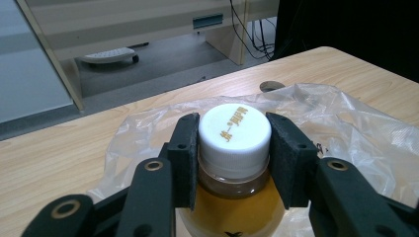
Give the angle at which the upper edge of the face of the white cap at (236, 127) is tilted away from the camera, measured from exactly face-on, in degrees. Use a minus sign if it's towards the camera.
48

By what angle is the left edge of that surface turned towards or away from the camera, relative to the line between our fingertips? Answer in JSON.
{"direction": "none", "degrees": 0}

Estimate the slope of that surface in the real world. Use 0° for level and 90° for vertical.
3 degrees

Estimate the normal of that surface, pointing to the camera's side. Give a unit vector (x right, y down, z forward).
[0.00, -0.77, -0.63]

